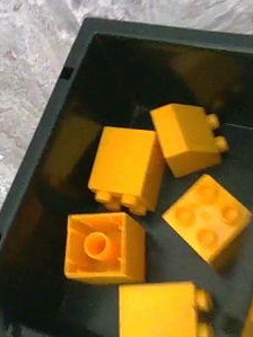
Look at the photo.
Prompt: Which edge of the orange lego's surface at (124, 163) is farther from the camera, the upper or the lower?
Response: upper

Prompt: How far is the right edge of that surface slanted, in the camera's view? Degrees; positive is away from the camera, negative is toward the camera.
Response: -19

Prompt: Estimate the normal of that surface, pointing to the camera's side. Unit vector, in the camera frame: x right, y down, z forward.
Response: [-0.29, -0.36, -0.88]

